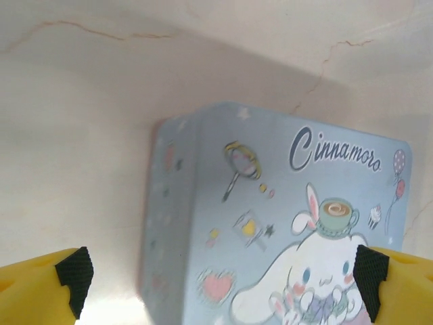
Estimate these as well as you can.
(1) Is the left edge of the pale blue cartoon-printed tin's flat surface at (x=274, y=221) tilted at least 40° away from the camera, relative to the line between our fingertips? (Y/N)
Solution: N
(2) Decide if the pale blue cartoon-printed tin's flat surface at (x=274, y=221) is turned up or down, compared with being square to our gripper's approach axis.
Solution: Up
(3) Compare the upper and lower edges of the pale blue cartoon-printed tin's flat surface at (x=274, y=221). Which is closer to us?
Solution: Upper
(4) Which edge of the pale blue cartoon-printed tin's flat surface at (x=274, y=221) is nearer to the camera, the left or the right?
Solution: Left
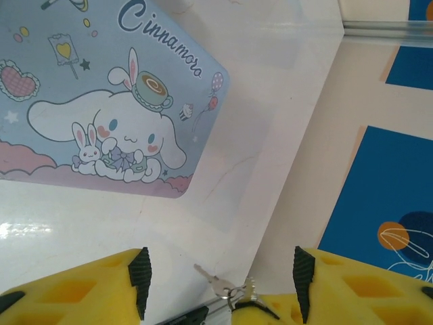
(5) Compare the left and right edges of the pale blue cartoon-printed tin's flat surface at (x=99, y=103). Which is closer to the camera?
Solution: Left
